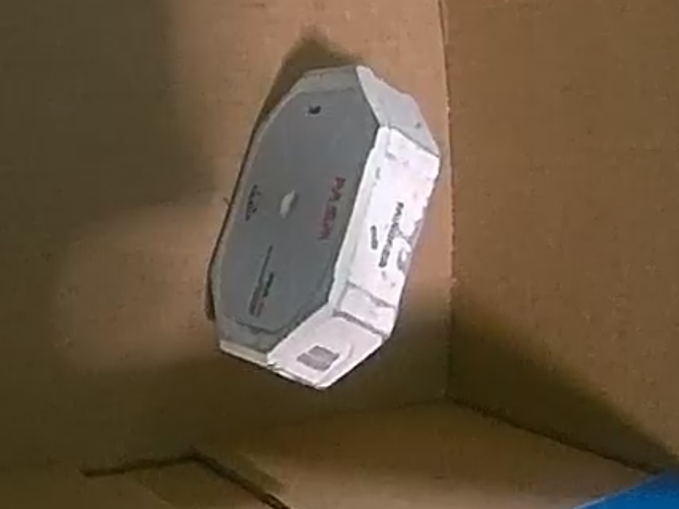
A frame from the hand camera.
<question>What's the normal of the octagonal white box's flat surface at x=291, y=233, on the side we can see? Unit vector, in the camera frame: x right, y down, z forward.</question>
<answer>(-0.73, -0.33, -0.60)</answer>
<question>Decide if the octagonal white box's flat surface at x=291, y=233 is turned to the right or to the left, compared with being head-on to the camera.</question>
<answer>left</answer>
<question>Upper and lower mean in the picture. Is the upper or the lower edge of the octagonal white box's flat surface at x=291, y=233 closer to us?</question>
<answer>lower</answer>
